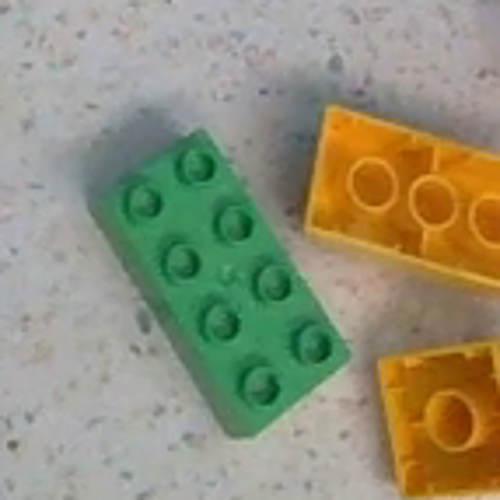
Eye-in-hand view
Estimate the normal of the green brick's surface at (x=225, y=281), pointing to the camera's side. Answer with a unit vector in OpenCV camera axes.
x=0.25, y=-0.10, z=-0.96
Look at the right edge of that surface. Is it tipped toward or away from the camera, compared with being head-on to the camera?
away
